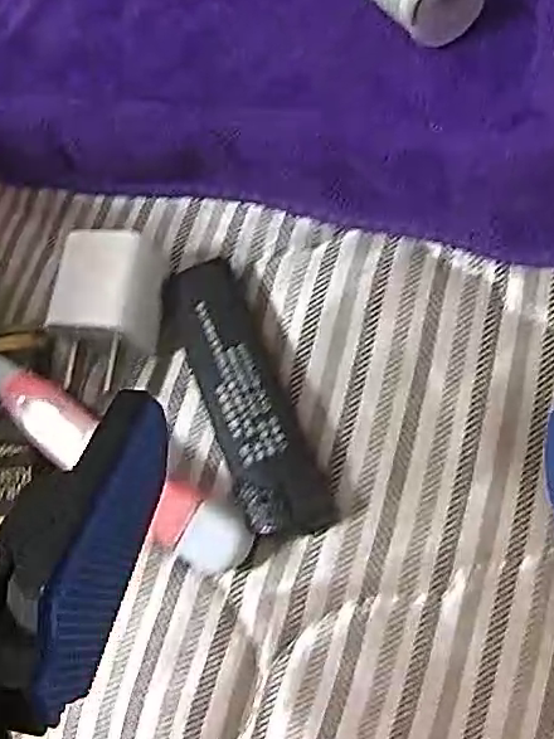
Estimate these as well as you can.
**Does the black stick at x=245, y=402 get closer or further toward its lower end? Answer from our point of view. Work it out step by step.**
Ends: lower x=300, y=537; upper x=194, y=265
Axis, upper to lower (right, down, forward): (0.34, 0.84, -0.42)
Result: closer

